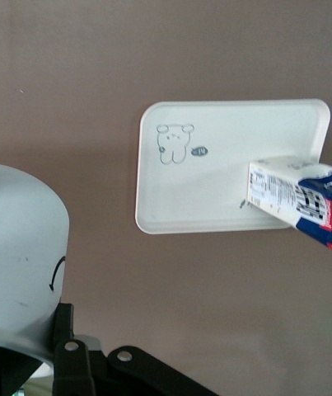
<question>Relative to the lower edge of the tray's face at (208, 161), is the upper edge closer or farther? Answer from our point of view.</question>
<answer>closer</answer>
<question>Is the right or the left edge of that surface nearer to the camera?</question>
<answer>left</answer>
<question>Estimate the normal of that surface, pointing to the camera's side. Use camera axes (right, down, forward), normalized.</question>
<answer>(0.33, 0.34, -0.88)</answer>
